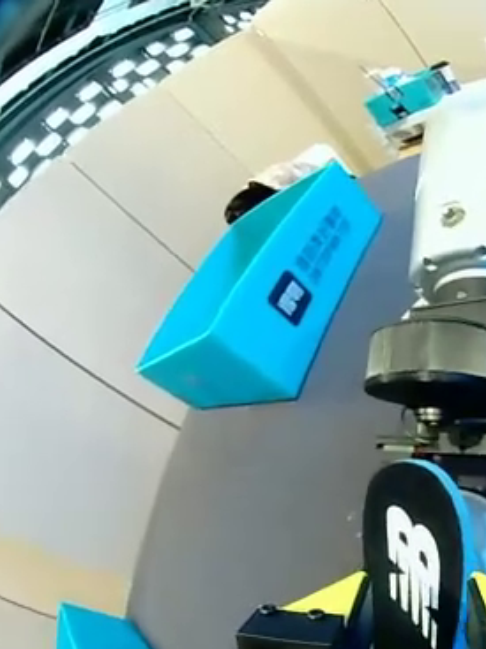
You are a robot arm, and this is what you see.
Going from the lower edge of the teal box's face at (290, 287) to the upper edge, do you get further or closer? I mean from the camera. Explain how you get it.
Normal (right, down, forward): (0.52, -0.20, -0.83)
Result: further

